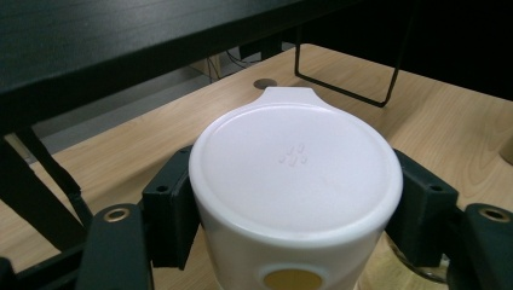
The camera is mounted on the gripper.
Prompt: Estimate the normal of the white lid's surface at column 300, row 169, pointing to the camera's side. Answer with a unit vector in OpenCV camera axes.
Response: x=-0.05, y=-0.70, z=-0.71

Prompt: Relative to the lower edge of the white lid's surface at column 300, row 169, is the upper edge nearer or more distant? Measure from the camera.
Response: more distant

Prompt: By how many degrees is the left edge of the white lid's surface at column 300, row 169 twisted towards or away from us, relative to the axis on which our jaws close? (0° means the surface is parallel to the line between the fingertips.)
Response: 3 degrees away

